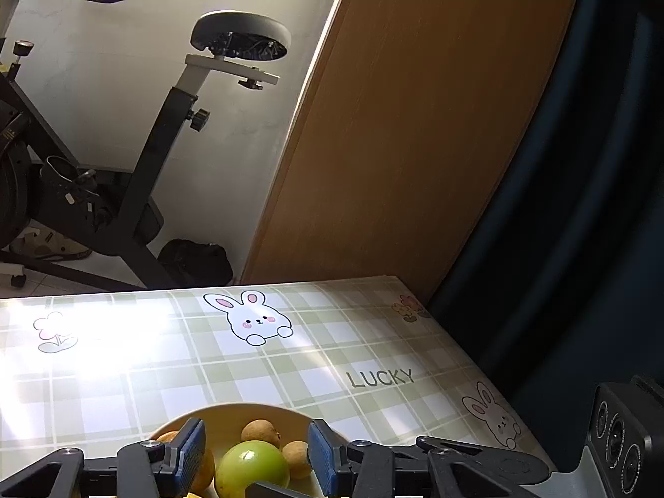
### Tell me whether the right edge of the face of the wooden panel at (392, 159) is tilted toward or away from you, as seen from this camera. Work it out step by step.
Normal (right, down, forward): (0.09, 0.47, -0.88)
Result: away from me

